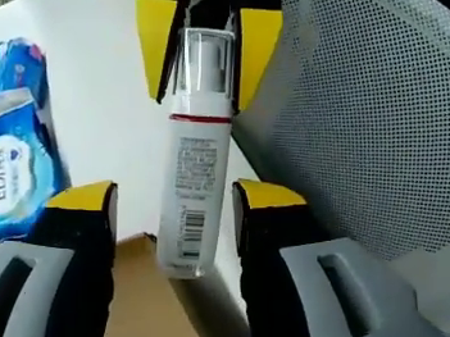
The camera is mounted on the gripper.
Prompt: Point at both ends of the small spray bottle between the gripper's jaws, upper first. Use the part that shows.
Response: (205, 28) and (183, 278)

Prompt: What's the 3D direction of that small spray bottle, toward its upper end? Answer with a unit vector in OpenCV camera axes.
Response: [0.08, -0.98, -0.16]

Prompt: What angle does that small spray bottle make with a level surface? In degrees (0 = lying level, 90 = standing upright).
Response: 31°

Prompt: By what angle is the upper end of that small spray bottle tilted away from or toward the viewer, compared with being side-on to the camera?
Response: toward by 9°

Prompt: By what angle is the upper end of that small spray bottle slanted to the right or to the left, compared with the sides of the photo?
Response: right by 5°

